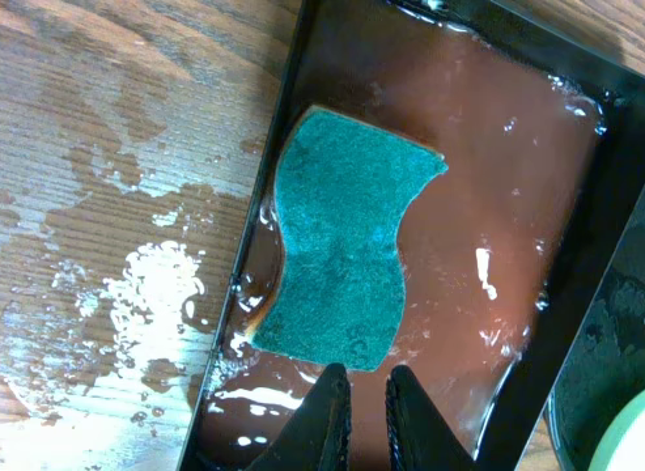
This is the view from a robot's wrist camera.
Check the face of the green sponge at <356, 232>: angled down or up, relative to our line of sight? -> Down.
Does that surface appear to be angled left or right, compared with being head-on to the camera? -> Right.
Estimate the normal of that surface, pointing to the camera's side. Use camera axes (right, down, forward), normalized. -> x=0.14, y=0.26, z=-0.96
